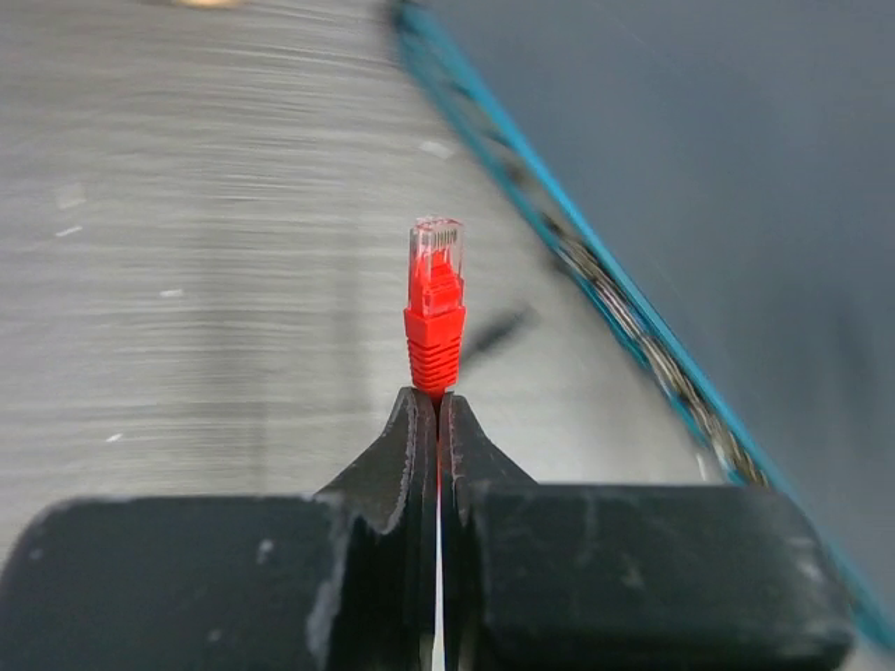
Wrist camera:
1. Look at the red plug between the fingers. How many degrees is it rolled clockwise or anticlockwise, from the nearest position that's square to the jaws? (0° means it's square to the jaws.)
clockwise by 1°
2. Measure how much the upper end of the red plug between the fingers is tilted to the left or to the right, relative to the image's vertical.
right by 1°
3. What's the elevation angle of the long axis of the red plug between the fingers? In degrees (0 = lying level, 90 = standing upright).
30°
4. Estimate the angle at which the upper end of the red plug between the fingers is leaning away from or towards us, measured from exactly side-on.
towards by 19°
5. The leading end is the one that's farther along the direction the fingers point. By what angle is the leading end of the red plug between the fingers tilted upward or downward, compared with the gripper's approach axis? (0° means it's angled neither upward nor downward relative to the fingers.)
up by 61°
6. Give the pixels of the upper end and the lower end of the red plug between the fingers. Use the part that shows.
[435, 218] and [433, 403]
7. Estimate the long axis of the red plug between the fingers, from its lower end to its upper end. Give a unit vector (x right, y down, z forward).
[0.02, -0.93, -0.36]
